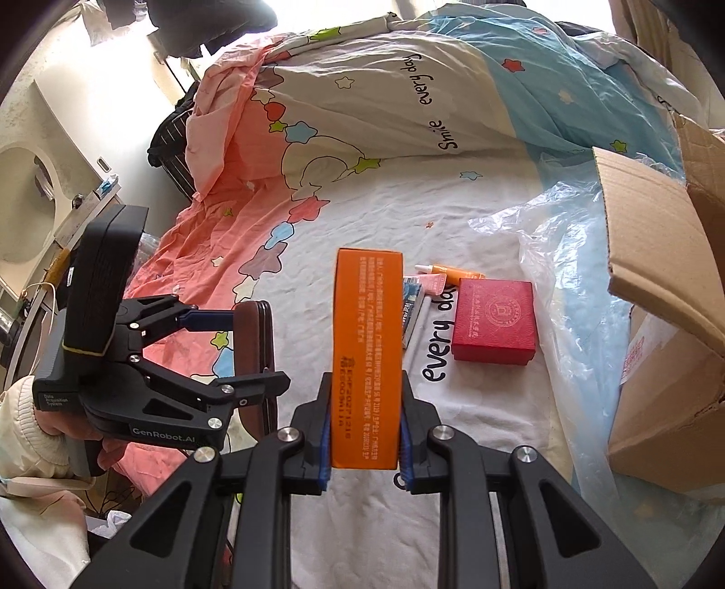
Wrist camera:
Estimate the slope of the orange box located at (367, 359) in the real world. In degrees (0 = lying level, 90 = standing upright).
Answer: 23°.
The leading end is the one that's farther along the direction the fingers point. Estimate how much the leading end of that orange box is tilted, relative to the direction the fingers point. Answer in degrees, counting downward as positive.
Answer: -66
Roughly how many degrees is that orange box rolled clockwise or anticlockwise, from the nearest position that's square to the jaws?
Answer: 1° clockwise.
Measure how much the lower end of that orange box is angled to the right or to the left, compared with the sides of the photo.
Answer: 1° left.
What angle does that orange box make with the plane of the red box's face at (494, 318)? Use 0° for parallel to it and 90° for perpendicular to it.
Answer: 25°.
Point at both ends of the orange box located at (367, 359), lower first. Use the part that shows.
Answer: (365, 469) and (369, 249)
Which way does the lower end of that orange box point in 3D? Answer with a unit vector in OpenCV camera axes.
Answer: (-0.02, 0.98, -0.22)
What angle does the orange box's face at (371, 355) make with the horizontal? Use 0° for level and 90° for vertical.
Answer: 31°.
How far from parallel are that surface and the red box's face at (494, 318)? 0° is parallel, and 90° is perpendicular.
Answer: 32°.
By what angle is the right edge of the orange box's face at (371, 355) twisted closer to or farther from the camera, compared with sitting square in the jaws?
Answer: 1° farther.
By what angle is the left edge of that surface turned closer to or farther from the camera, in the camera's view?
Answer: 3° closer.
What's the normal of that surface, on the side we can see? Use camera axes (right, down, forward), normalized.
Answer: (0.01, -0.22, -0.98)
